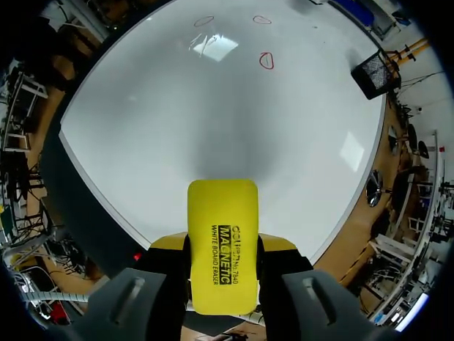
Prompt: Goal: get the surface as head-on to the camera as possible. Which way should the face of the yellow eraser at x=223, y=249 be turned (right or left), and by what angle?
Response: Turn it left by 1 deg

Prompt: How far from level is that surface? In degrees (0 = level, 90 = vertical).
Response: 16 deg

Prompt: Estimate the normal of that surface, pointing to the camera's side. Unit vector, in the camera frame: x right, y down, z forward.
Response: (0.04, -0.26, -0.96)

